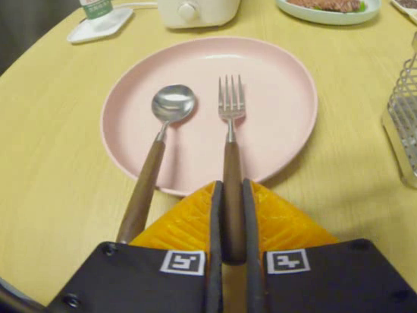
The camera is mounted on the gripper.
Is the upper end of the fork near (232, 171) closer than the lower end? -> Nope
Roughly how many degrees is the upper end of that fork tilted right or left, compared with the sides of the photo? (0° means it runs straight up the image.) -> 2° left
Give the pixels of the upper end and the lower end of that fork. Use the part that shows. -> (229, 75) and (235, 264)
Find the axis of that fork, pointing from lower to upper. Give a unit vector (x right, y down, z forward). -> (0.07, -0.64, 0.77)
